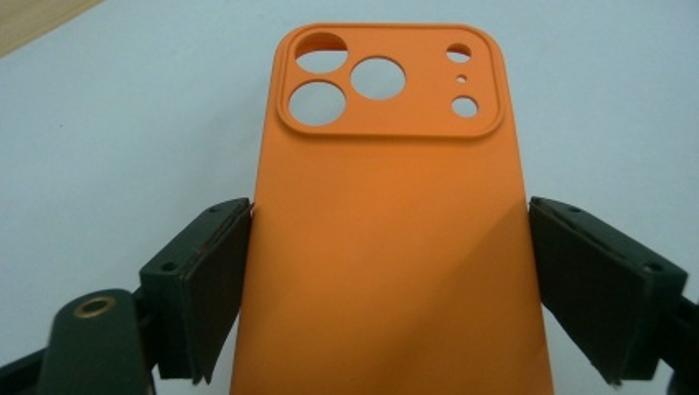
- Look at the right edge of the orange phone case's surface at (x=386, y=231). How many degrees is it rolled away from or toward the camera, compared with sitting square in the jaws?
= toward by 1 deg
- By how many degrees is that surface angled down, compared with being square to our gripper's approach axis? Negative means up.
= -39
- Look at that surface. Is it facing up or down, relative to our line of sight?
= up
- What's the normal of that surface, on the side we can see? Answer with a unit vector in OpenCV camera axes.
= (-0.01, -0.36, -0.93)
